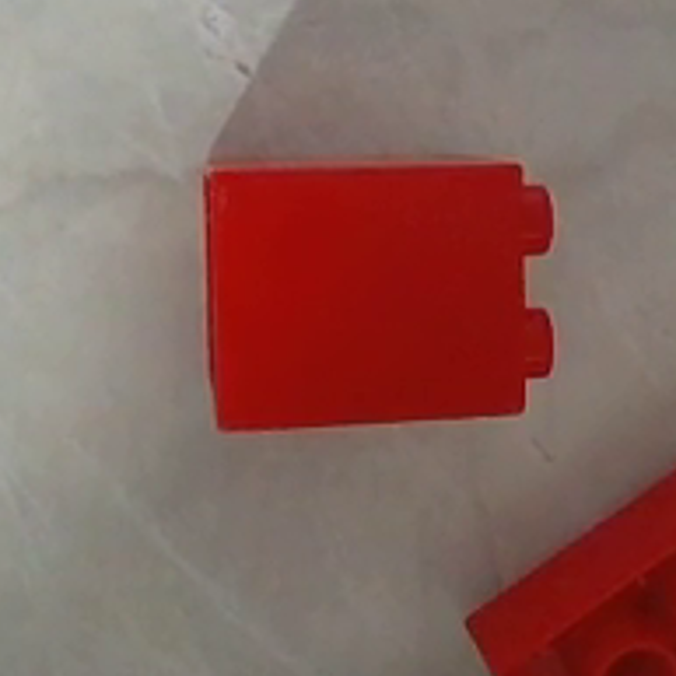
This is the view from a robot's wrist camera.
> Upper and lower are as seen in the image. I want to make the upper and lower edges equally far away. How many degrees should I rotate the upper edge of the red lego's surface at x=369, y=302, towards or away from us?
Turn it 8° away from us
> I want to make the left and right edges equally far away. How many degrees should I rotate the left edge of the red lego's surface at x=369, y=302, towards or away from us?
Turn it 8° away from us
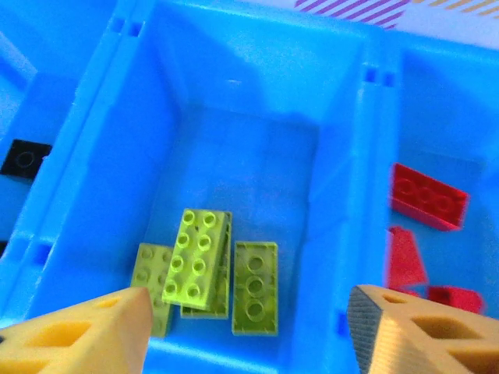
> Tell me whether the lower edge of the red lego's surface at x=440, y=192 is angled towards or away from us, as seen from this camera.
Towards
